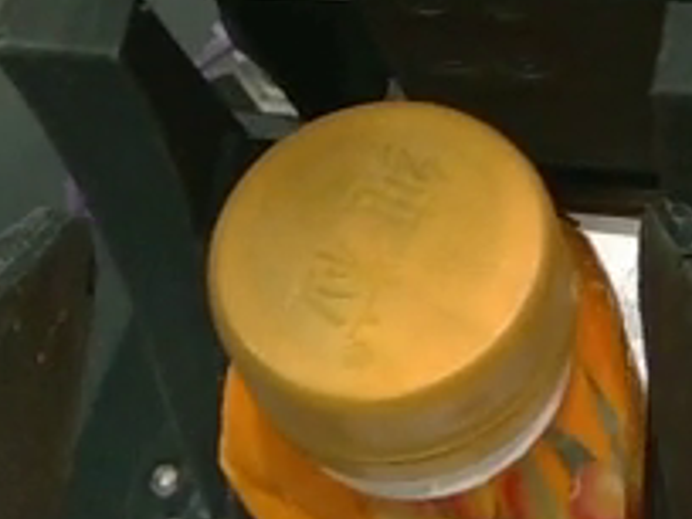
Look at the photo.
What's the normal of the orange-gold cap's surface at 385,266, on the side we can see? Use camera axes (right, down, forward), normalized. [-0.29, -0.43, -0.85]
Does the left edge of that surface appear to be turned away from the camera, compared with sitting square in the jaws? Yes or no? Yes.
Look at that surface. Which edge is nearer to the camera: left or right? The right edge.
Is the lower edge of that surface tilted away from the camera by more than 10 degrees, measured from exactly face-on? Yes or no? No.
